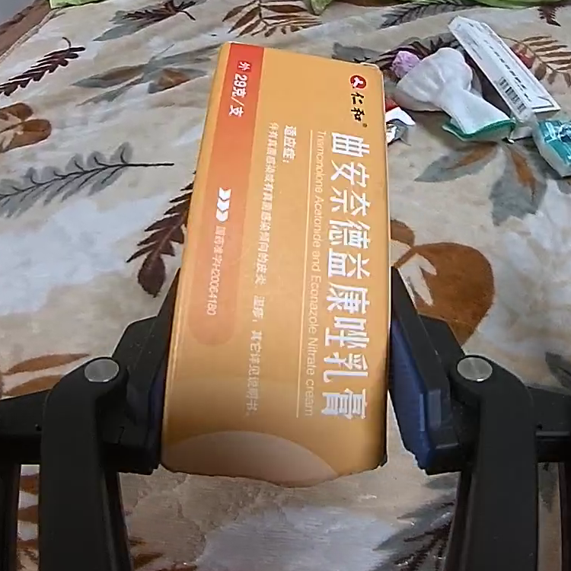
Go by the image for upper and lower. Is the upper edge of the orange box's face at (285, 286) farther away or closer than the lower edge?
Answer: Farther away.
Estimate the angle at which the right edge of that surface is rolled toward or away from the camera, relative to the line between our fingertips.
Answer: 14 deg away.
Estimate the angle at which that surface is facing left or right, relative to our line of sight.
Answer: 15 deg right.
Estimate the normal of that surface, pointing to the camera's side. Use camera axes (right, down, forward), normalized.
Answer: (0.25, -0.24, -0.94)
